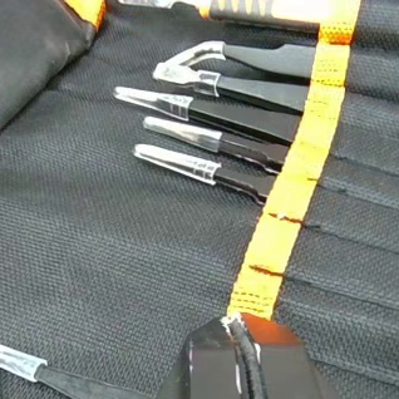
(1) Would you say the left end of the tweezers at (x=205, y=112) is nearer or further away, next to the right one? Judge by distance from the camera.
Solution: Further away.
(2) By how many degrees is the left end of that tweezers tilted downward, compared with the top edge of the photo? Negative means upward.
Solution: -12
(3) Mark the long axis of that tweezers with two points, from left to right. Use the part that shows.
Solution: (x=114, y=92) and (x=296, y=132)
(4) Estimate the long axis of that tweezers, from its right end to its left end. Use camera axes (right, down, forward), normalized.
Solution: x=-0.90, y=-0.25, z=0.35
